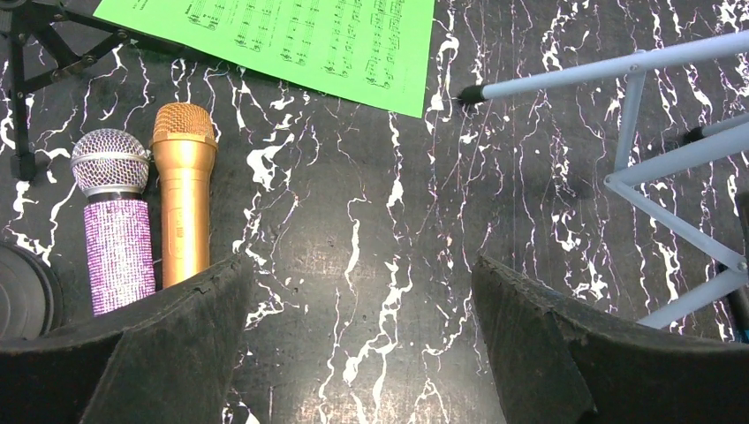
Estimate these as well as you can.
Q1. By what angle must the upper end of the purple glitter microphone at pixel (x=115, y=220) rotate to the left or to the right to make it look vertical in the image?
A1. Turn it to the right by 6 degrees

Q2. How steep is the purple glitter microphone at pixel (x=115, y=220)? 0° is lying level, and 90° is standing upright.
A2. 3 degrees

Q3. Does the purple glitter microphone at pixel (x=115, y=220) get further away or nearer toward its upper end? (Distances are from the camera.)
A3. Further away

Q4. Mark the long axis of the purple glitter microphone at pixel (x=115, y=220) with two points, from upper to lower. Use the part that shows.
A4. (x=105, y=129) and (x=124, y=309)

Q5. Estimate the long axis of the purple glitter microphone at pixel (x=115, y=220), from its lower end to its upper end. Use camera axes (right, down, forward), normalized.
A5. [-0.18, -0.98, 0.11]

